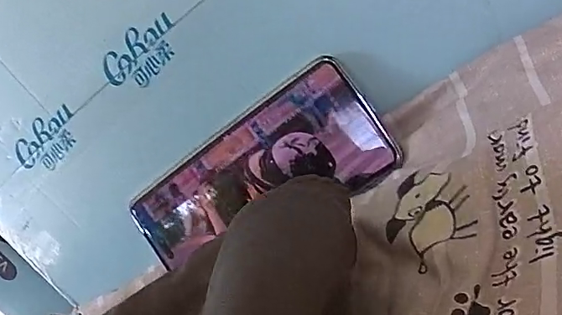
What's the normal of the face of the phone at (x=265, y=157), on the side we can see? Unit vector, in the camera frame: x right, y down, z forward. (-0.28, 0.02, -0.96)
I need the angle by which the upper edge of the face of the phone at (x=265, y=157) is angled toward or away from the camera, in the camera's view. Toward the camera by 1 degree.
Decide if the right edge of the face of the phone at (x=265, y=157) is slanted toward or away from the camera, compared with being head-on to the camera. Toward the camera.
